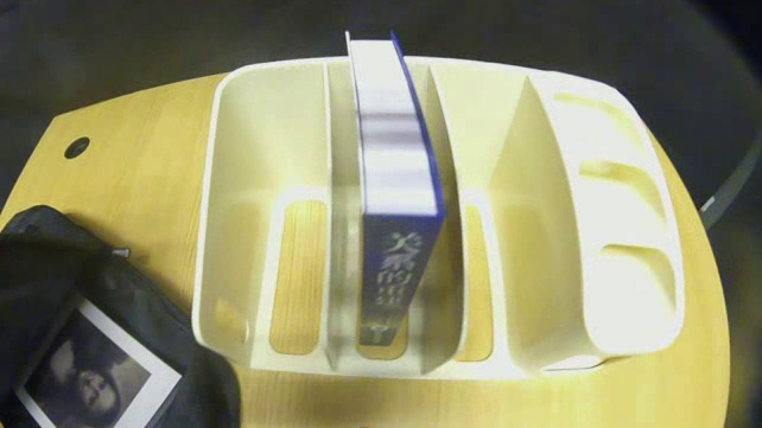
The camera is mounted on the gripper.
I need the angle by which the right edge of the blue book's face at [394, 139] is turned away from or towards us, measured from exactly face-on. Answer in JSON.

{"direction": "away", "degrees": 1}

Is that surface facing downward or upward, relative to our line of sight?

Up

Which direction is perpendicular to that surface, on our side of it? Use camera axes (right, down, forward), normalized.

[0.01, -0.57, -0.82]

